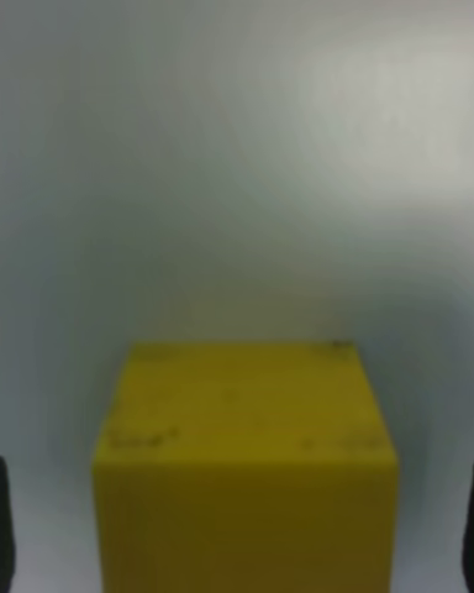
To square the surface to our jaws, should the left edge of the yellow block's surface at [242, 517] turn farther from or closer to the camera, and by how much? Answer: Turn it 2° closer to the camera
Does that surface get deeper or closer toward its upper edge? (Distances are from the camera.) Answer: Closer
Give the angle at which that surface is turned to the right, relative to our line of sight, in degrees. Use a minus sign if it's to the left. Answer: 0
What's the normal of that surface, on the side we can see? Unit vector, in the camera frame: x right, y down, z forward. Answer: [0.00, 0.32, -0.95]
